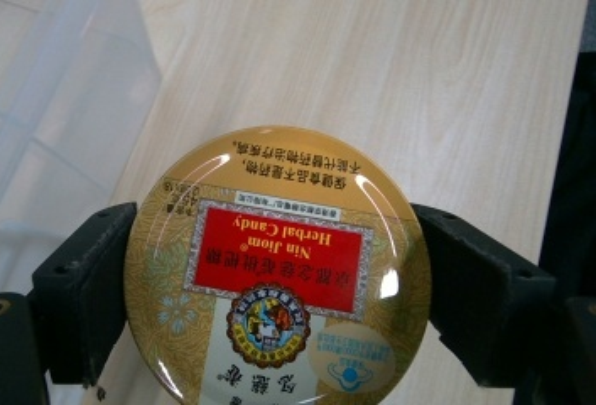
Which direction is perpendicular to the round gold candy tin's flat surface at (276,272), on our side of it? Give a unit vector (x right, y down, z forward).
x=0.16, y=-0.13, z=-0.98
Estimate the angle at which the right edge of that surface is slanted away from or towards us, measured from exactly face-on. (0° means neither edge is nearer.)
Away by 6°.
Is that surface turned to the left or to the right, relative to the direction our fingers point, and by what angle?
0°.
